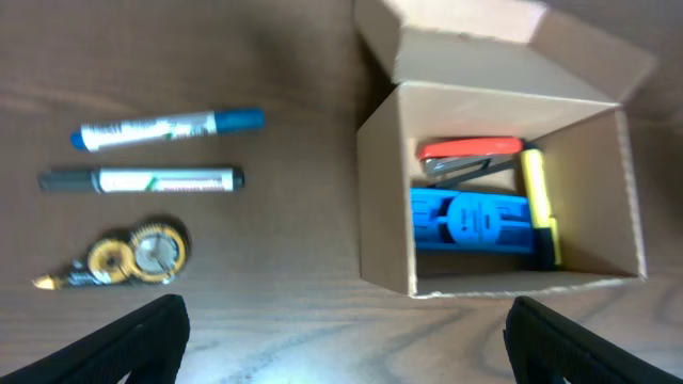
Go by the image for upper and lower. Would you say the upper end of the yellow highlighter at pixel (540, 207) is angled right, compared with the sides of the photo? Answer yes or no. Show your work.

Ends: upper (528, 148); lower (552, 269)
Result: no

